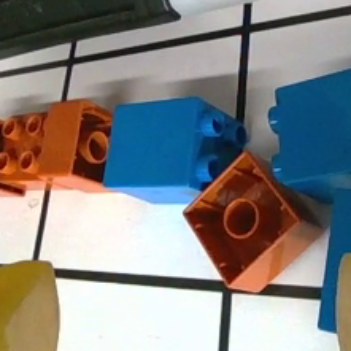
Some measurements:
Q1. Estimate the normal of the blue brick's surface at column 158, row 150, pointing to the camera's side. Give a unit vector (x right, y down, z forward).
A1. [-0.57, -0.22, -0.79]

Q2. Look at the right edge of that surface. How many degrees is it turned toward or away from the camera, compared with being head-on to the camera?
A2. toward by 38°

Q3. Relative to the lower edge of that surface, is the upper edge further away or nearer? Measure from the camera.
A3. further away

